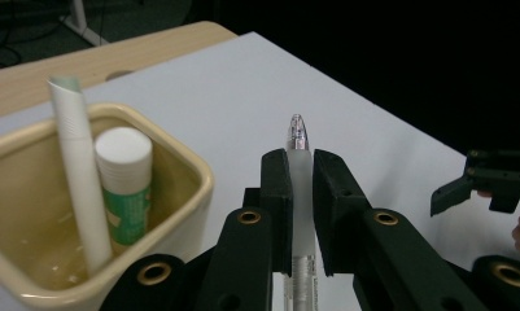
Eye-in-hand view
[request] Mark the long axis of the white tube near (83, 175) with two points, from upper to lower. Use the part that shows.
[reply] (65, 77) and (101, 271)
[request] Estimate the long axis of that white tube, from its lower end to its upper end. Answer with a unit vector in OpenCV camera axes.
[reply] (0.00, -0.96, -0.27)
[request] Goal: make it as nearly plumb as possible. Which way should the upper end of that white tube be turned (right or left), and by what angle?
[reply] Turn it 8 degrees left.
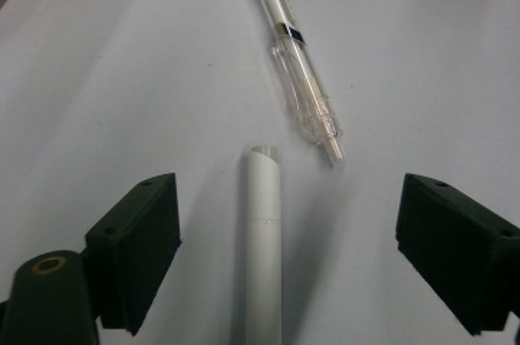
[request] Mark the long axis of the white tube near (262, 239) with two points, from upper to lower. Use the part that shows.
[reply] (263, 145) and (262, 344)
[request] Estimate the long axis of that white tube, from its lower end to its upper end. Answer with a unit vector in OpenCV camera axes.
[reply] (0.01, -0.98, 0.18)
